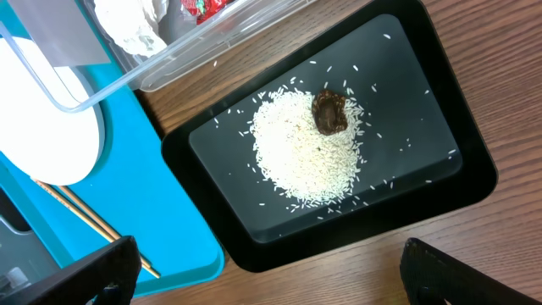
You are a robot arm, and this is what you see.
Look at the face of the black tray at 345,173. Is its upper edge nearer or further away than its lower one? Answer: nearer
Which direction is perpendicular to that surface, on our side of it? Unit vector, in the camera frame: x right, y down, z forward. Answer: x=-0.23, y=0.34, z=-0.91
